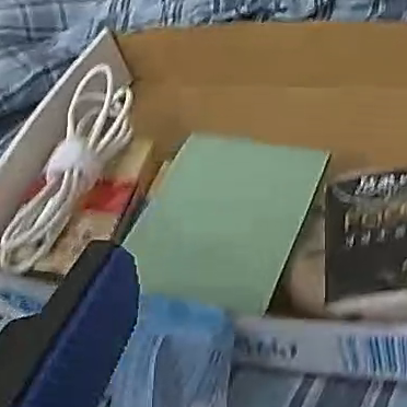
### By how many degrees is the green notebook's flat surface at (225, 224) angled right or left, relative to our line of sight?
left by 15 degrees

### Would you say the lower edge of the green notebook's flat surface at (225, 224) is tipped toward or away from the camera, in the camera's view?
toward

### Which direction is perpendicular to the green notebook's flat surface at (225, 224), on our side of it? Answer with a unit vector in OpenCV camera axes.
(-0.22, -0.66, -0.72)

